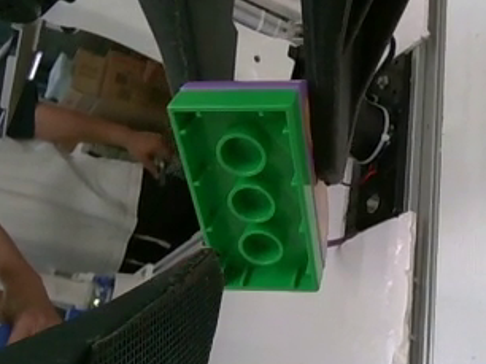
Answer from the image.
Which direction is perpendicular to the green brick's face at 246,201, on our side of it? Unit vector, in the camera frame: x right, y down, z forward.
(-0.24, 0.53, -0.82)

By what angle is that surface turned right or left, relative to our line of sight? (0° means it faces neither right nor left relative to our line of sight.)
left by 16 deg

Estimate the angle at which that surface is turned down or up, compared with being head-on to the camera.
down by 34 deg

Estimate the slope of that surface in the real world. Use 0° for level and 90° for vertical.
72 deg

